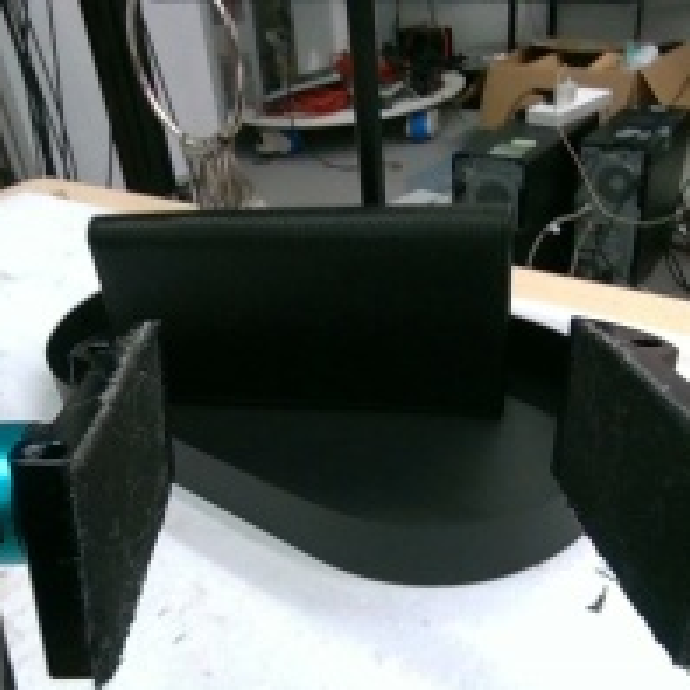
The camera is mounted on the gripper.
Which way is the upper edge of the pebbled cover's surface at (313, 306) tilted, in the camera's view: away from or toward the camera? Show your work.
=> Normal (right, down, forward): x=-0.20, y=0.46, z=-0.87
Result: toward the camera
